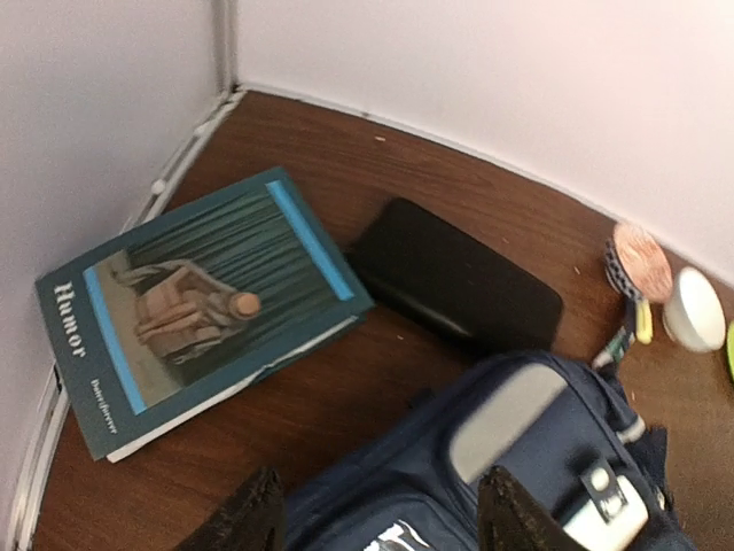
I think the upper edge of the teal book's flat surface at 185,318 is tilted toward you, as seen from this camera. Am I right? no
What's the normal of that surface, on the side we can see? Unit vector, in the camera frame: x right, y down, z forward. x=0.20, y=-0.43, z=-0.88
